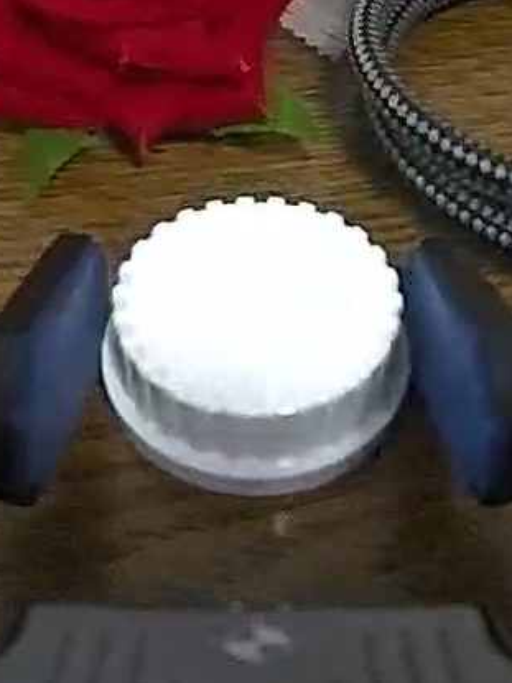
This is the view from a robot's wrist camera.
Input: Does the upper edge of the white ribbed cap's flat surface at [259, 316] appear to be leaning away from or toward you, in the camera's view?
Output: away from me
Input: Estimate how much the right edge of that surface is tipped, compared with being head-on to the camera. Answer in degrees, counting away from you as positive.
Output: -5
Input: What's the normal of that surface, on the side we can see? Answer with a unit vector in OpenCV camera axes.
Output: [-0.06, -0.64, -0.77]
